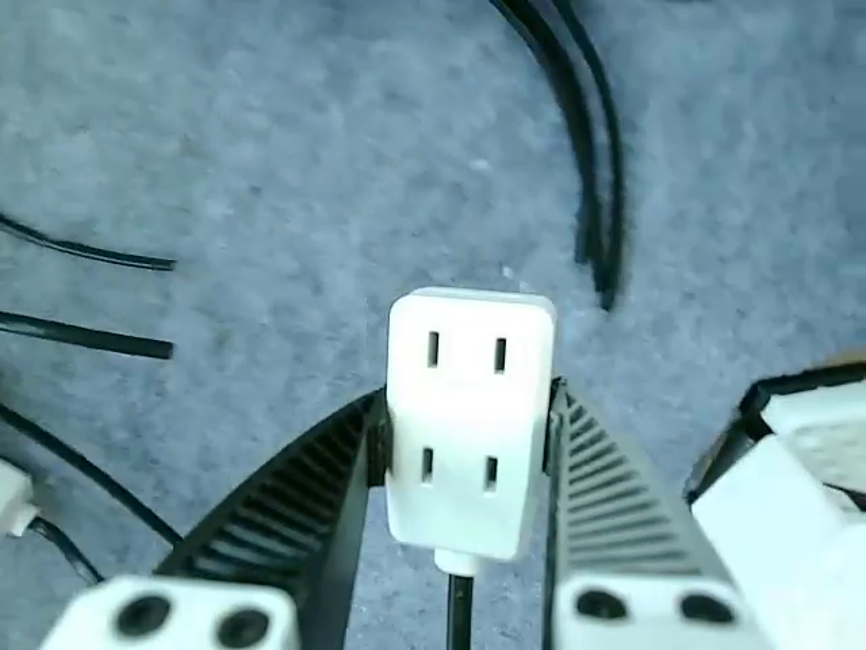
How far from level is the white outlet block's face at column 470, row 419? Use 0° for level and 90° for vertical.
13°
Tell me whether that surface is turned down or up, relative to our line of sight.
Down
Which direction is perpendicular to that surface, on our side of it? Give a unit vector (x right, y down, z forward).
[-0.16, 0.21, -0.96]
